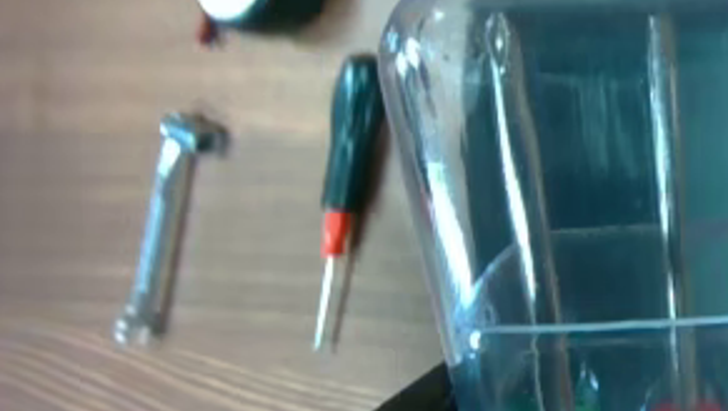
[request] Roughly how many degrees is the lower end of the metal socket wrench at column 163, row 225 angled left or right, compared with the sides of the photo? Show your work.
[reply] Ends: lower column 137, row 344; upper column 187, row 113
Result: 12 degrees left
